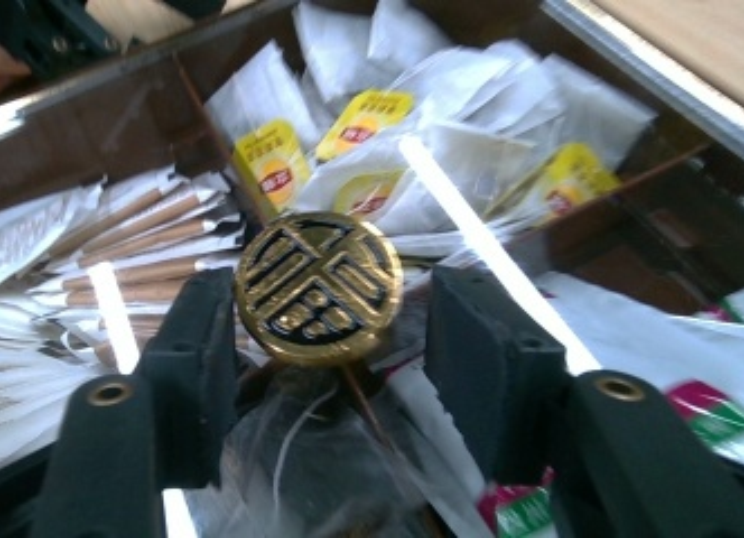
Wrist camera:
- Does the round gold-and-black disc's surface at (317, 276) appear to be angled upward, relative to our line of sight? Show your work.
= Normal (right, down, forward): [-0.05, -0.44, -0.90]
Result: Yep
